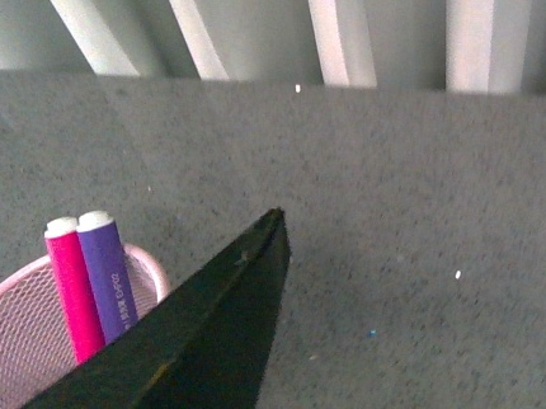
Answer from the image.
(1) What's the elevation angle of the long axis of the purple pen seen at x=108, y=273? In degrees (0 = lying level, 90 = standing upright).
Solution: 54 degrees
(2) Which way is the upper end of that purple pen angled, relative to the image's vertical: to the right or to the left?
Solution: Left
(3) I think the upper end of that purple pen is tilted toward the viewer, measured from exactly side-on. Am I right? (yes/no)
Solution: Yes
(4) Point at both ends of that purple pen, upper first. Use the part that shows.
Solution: x=93, y=211 and x=123, y=338
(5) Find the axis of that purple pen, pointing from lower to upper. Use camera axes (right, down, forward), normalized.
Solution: [-0.22, -0.96, -0.19]
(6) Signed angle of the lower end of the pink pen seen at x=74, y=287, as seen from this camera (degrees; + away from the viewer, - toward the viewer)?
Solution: 16
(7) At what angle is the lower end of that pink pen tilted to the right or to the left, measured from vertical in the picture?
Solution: Right by 14 degrees
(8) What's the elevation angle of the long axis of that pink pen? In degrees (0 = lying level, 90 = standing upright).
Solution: 56 degrees
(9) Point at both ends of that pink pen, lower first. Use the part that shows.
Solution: x=92, y=358 and x=57, y=218
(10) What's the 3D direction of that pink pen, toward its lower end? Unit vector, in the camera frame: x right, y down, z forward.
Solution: [0.22, 0.95, 0.23]
